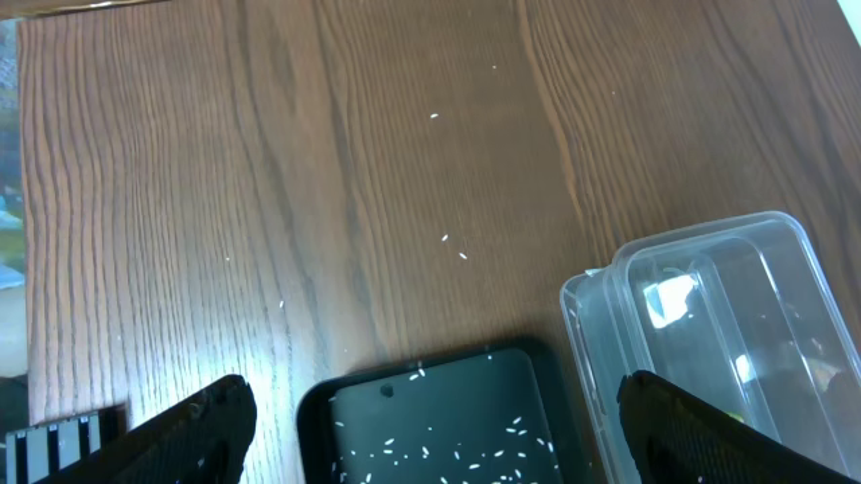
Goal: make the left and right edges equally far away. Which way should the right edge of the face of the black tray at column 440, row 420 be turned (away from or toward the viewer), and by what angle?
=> turn it 5° toward the viewer
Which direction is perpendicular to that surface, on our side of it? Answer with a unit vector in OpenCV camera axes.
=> x=0.06, y=-0.22, z=-0.97
